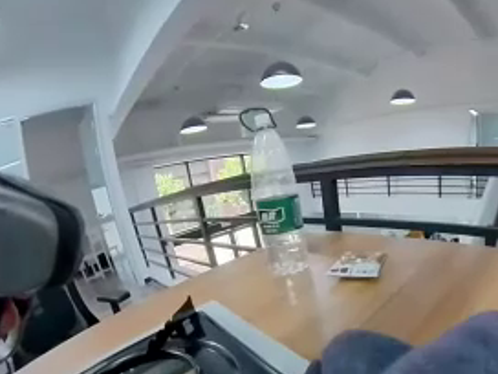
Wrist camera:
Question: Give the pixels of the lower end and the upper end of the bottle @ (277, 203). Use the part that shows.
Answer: (290, 274) and (266, 128)

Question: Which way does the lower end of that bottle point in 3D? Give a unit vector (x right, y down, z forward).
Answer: [0.16, 0.99, -0.05]

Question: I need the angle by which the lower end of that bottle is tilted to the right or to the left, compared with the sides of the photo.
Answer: Right by 9°

